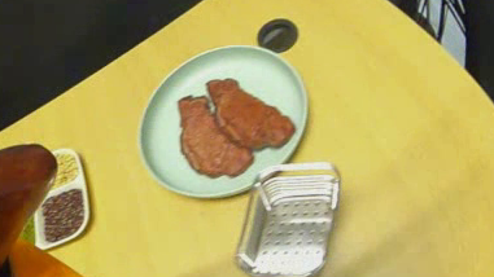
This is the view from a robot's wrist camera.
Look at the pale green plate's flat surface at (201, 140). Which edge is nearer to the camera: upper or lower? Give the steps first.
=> Normal (right, down, forward): x=-0.24, y=-0.44, z=-0.86
Result: Lower
